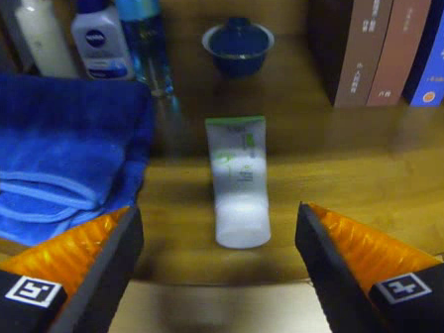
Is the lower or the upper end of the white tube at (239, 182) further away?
Upper.
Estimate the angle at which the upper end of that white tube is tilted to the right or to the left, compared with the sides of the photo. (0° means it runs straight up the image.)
Left by 6 degrees.
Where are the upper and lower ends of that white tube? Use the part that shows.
(232, 117) and (246, 247)
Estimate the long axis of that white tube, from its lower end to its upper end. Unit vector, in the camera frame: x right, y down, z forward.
[-0.04, -0.77, 0.64]
